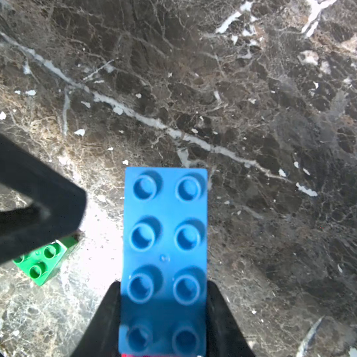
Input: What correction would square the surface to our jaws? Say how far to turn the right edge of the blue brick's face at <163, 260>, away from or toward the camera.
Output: Turn it away from the camera by 3 degrees.
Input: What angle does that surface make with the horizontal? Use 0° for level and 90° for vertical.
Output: 2 degrees.
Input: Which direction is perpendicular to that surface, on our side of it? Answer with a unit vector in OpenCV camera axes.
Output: x=0.01, y=-0.05, z=-1.00
